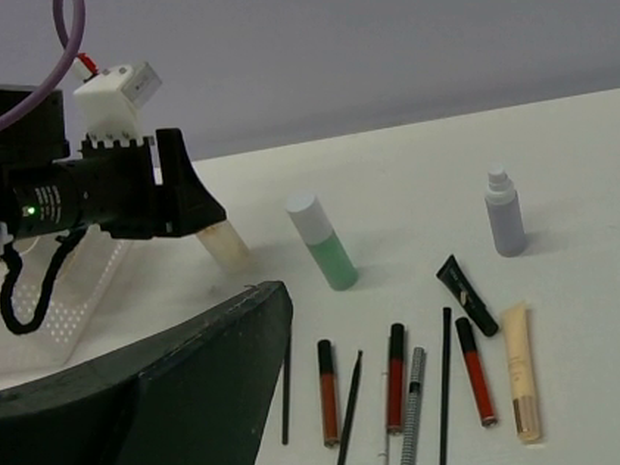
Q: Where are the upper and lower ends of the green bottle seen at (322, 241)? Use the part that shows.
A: (295, 193) and (348, 288)
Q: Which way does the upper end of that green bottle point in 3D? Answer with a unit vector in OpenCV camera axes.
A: (-0.38, -0.68, -0.62)
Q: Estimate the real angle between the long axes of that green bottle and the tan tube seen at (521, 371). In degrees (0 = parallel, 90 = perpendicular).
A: 89 deg
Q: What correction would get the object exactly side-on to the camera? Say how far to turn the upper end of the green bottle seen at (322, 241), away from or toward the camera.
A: turn it away from the camera by 40 deg
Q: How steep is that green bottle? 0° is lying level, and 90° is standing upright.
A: 90 deg
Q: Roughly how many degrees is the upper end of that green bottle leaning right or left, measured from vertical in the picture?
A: left by 29 deg
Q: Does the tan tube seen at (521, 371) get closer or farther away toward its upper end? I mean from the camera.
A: farther away
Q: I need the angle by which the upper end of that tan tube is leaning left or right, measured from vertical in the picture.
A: left by 7 deg
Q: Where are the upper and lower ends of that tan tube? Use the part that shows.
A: (512, 304) and (530, 442)
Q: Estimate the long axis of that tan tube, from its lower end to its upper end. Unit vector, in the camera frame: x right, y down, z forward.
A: (0.15, -0.70, 0.70)
